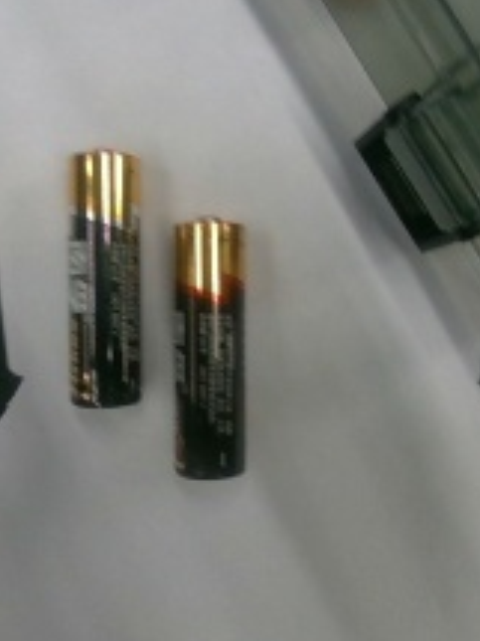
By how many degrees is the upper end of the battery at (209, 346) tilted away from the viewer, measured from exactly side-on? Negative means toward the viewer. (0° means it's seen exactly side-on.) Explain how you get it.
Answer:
Ends: upper (211, 219); lower (208, 478)
Axis, lower to upper (right, down, forward): x=0.02, y=-1.00, z=-0.07
Result: -7
